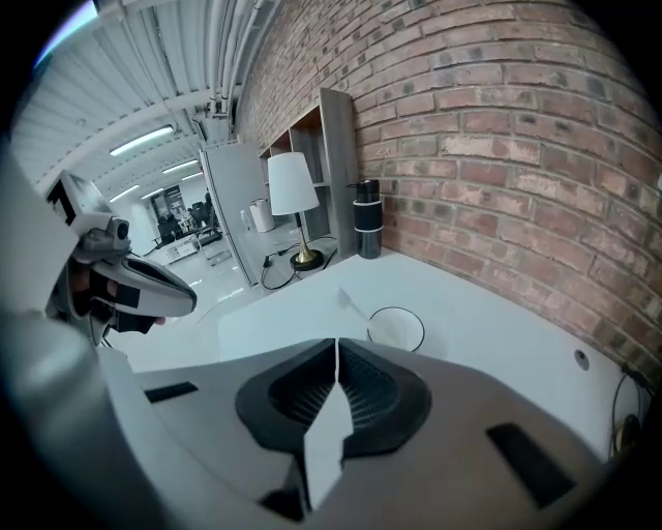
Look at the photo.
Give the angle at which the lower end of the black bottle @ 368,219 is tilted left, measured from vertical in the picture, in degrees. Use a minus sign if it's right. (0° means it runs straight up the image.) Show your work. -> Ends: lower 369,258; upper 367,179
Result: -1
